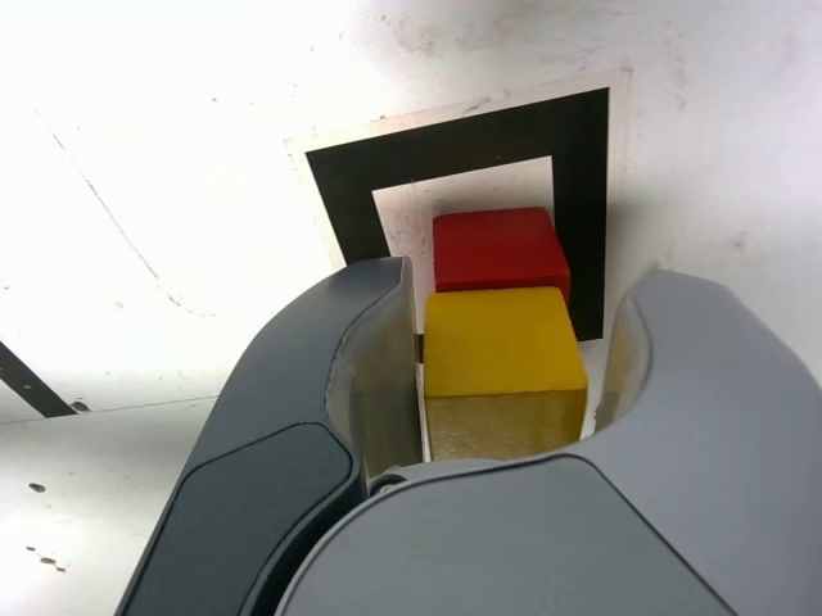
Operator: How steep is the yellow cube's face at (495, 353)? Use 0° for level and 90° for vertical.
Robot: 88 deg
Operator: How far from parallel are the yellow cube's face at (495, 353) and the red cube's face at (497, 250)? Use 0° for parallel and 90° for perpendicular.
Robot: 1 deg
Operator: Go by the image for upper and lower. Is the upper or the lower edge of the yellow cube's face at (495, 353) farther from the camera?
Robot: Upper
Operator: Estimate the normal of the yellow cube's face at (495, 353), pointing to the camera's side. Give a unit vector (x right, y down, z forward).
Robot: [-0.10, -0.73, -0.67]
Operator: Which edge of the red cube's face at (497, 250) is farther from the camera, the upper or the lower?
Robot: Upper
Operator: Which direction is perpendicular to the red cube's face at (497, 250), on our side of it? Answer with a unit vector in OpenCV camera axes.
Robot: [-0.10, -0.75, -0.66]
